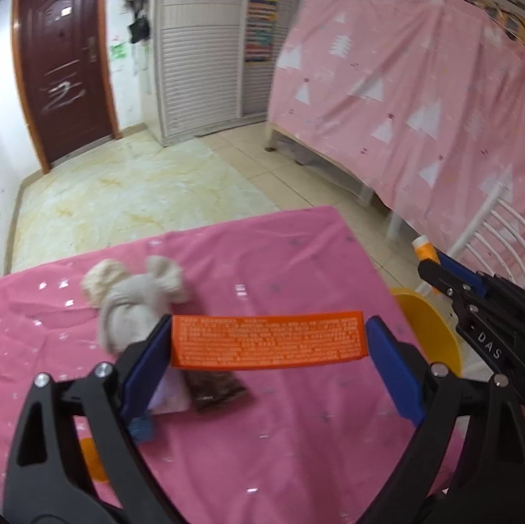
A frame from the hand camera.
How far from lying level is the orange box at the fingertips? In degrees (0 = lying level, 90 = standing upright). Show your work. Ends: right (366, 333); left (171, 344)
Axis, left to right (right, down, forward): [1.00, -0.02, 0.08]
Up: [0.07, -0.59, -0.81]
Result: 2 degrees
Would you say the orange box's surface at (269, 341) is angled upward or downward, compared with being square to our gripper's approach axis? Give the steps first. Normal (right, down, forward): [0.06, -0.42, -0.91]
Fingers: [0.02, -0.29, 0.96]
Result: Upward
